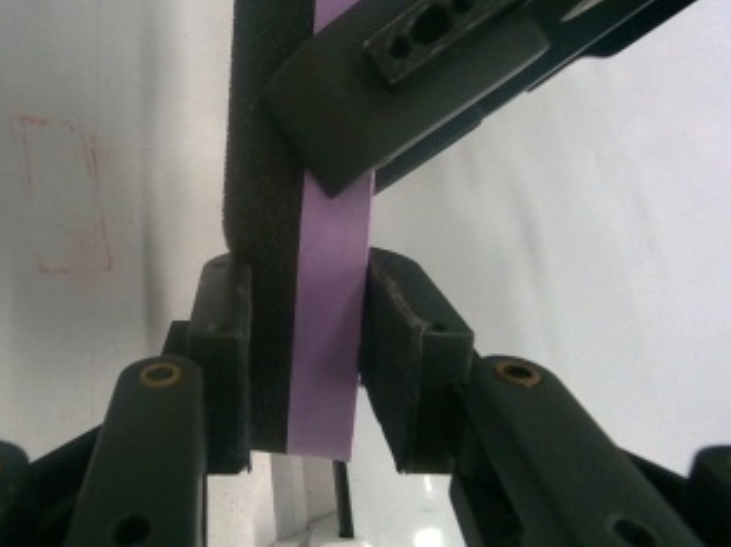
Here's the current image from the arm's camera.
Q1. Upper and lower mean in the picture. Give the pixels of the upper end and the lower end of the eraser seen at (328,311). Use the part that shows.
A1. (335,171) and (321,458)

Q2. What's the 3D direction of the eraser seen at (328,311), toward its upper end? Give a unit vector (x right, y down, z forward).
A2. (0.06, -0.99, -0.15)

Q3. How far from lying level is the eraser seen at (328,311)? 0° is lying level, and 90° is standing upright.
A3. 18°

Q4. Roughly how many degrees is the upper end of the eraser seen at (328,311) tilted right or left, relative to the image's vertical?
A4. 3° right

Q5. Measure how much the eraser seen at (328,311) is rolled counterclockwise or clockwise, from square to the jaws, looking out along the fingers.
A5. 1° clockwise

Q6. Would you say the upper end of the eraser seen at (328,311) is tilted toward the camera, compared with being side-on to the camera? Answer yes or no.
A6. yes

